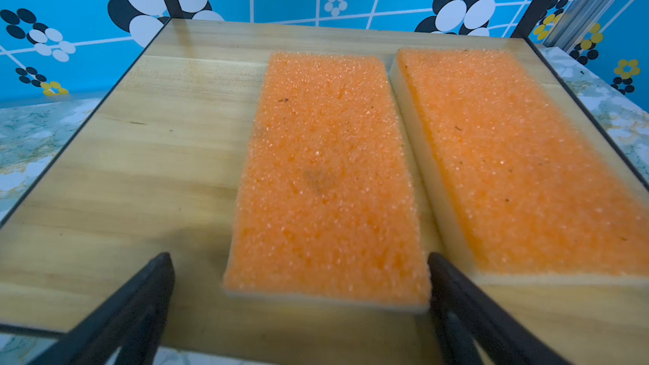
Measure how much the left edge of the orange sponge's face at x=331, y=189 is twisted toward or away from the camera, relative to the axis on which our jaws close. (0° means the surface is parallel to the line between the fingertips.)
1 deg away
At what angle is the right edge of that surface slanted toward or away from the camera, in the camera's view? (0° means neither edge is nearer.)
6 deg away
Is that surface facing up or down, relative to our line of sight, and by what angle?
27 deg up
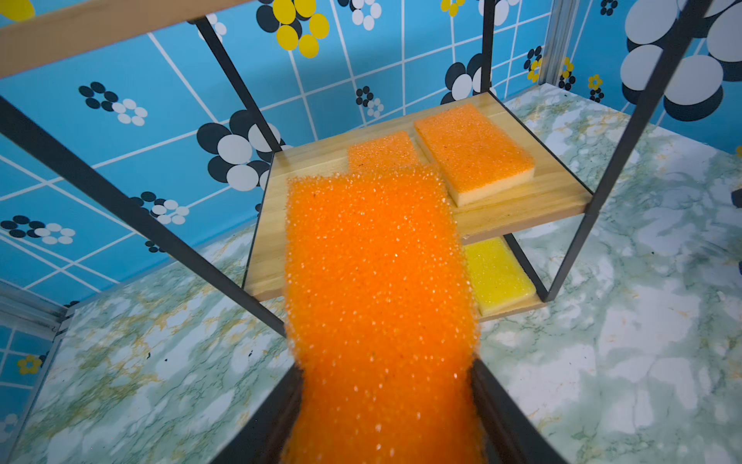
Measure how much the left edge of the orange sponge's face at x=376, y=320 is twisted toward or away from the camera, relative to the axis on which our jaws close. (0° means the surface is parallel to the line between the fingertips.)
1 deg toward
